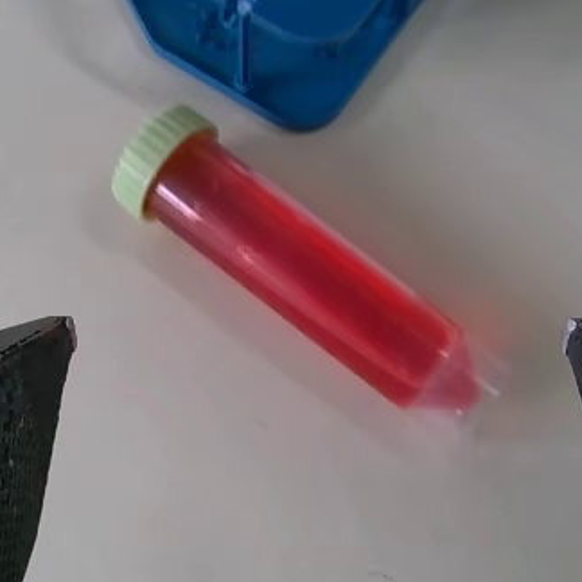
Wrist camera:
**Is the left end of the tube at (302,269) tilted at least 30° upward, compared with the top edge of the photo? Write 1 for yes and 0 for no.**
1

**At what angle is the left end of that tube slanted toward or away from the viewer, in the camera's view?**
Away from the viewer by 10°

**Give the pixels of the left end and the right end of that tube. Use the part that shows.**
(133,136) and (473,406)

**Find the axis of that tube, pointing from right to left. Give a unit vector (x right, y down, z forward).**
(-0.77, -0.62, 0.16)

